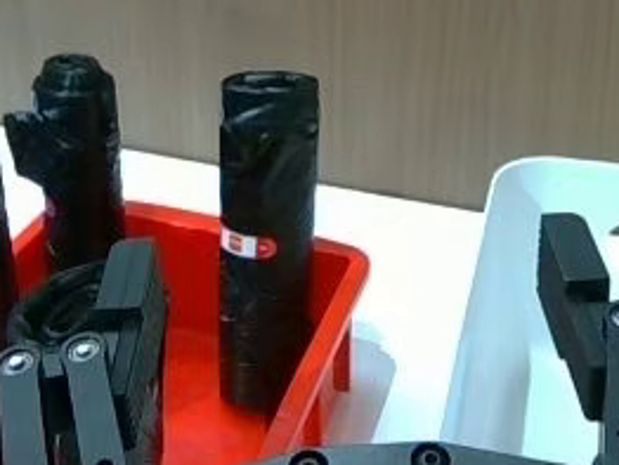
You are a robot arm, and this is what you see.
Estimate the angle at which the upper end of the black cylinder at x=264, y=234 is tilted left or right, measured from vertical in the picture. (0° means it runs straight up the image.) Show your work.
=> Ends: upper x=265, y=71; lower x=262, y=411
Result: 0°
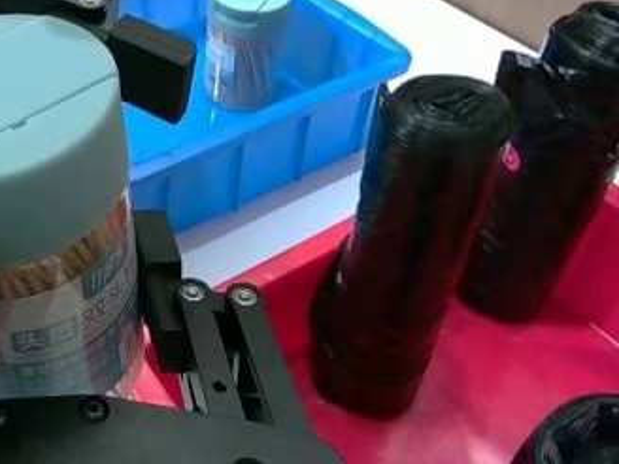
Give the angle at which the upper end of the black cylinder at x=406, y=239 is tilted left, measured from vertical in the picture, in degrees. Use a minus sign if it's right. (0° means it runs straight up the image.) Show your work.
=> Ends: upper x=456, y=74; lower x=352, y=411
Result: -17
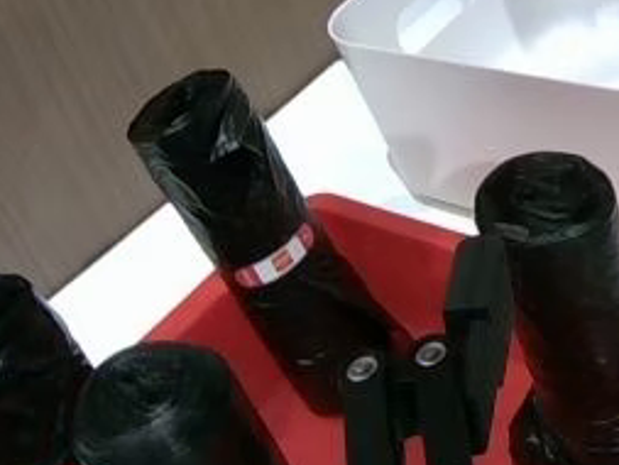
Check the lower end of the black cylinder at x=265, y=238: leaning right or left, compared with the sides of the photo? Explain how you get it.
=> Ends: lower x=364, y=390; upper x=168, y=87
Result: right
